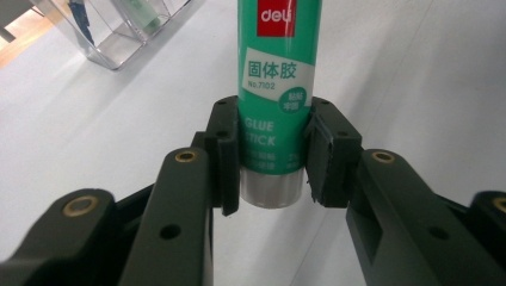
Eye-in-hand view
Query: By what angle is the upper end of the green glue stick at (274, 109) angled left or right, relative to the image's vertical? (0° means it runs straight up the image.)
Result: Right by 1°.
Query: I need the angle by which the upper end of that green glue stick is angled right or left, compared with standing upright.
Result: Right by 17°.
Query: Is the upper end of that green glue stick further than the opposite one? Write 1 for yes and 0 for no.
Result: 0
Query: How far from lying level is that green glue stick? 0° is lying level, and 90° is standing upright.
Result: 50°.
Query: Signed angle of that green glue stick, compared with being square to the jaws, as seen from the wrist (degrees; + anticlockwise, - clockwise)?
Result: 0
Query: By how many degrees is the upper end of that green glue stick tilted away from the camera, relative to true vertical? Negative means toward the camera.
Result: 38
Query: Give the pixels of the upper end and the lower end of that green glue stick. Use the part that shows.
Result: (277, 0) and (272, 208)
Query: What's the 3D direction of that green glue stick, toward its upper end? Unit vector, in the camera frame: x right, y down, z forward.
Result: [0.00, -0.93, -0.36]
